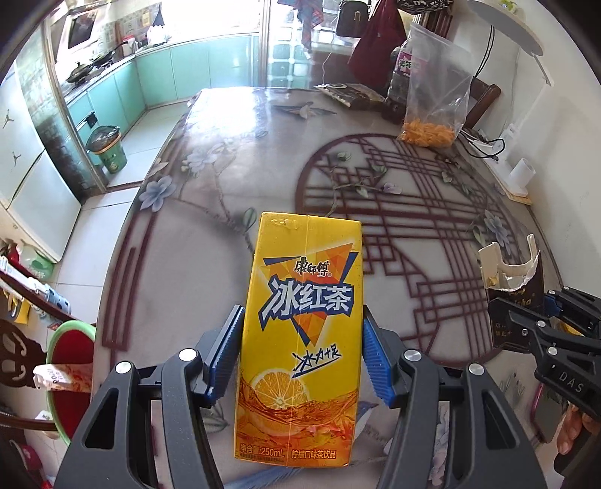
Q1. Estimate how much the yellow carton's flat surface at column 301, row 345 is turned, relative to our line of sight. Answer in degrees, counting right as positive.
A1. 2

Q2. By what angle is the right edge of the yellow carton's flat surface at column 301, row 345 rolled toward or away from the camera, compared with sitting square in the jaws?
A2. 1 degree away

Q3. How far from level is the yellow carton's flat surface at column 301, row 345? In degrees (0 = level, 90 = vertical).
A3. 8 degrees

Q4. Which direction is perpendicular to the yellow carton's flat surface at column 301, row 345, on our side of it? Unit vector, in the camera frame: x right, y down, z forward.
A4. x=0.04, y=-0.42, z=-0.91

